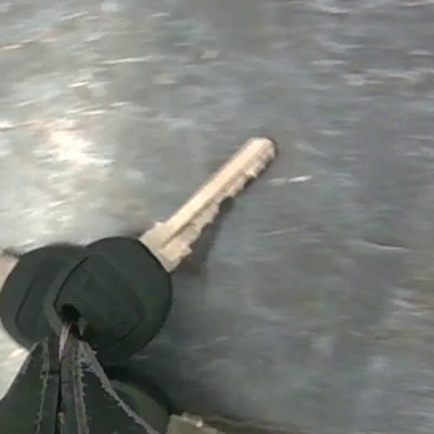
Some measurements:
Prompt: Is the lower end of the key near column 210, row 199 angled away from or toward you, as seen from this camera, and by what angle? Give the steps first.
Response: Ends: lower column 154, row 258; upper column 269, row 138
Axis, upper to lower (right, down, forward): x=-0.69, y=0.71, z=0.15
Result: Away from me by 8 deg

